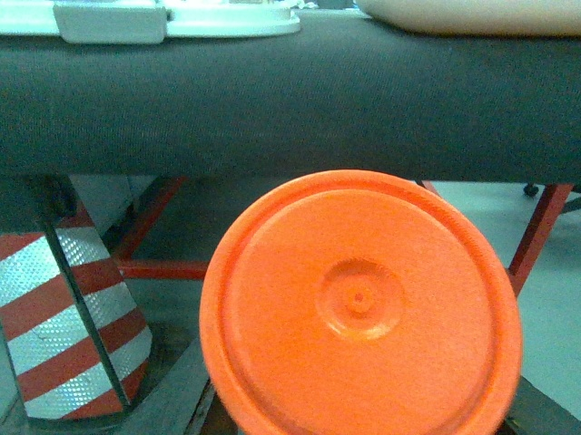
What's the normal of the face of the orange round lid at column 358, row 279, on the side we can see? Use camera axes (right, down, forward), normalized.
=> x=-0.03, y=-0.09, z=-1.00
